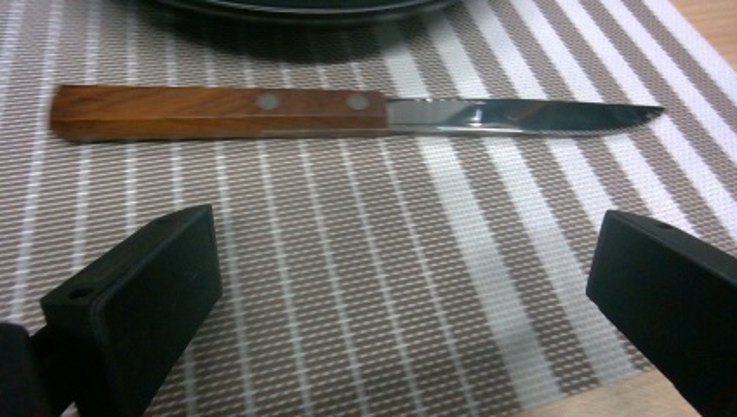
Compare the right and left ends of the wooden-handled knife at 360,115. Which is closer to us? Left.
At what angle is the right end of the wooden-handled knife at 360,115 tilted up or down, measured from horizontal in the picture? Down by 1 degree.
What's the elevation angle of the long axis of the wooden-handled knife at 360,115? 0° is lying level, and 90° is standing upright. 3 degrees.
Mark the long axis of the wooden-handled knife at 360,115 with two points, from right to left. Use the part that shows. 660,122 and 48,111
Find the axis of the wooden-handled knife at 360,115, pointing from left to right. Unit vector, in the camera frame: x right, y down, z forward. x=0.99, y=-0.02, z=0.17
